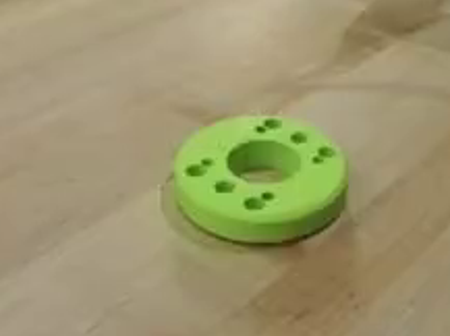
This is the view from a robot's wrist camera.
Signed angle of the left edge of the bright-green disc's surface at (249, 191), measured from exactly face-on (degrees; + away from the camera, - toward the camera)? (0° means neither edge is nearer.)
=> 0
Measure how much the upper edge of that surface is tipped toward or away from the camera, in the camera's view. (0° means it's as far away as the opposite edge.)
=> 49° away from the camera
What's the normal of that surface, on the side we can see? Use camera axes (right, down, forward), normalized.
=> (-0.02, -0.78, -0.63)
